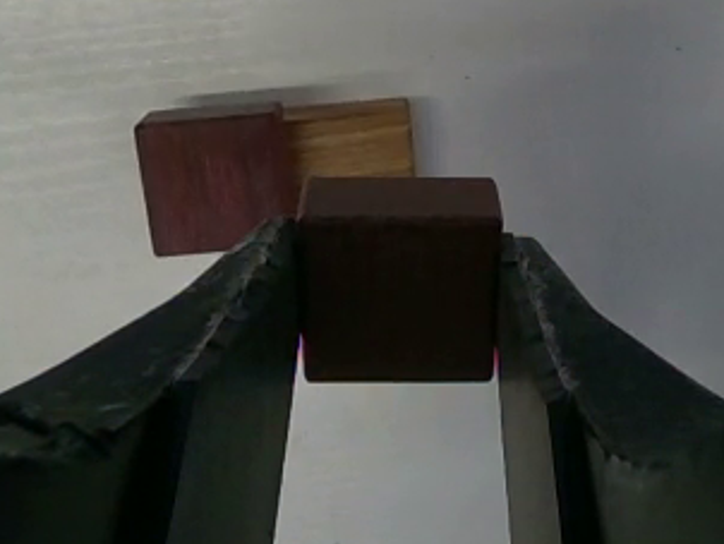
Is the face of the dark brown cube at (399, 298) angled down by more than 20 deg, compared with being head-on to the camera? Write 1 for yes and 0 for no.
1
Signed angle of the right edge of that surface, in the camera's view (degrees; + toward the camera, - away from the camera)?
4
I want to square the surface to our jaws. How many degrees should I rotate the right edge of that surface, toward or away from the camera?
turn it away from the camera by 1 deg
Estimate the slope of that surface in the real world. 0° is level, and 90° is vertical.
7 deg
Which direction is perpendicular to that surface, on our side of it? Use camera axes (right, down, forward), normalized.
x=-0.10, y=0.47, z=-0.88
